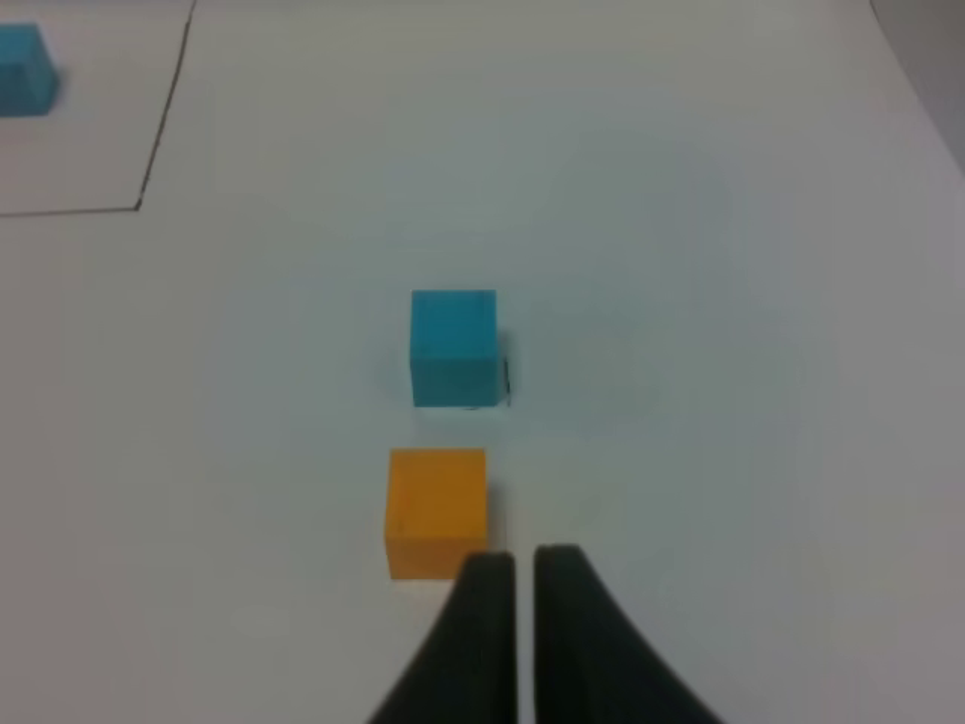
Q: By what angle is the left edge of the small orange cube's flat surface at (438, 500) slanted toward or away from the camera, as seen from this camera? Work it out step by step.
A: Normal (right, down, forward): [-0.04, -0.59, -0.81]
Result: 5 degrees away
